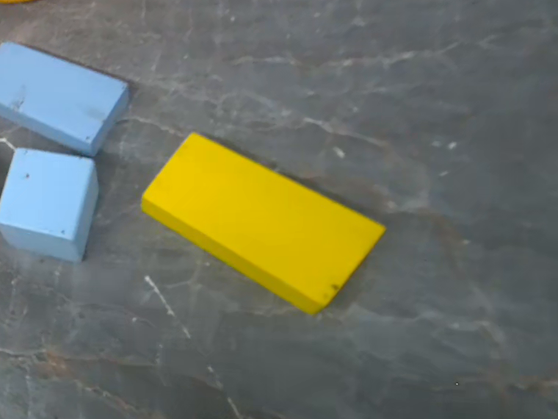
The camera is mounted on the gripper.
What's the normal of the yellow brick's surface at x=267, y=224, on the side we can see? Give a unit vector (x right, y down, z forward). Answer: x=0.20, y=-0.36, z=-0.91
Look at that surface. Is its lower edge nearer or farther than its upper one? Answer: Nearer.
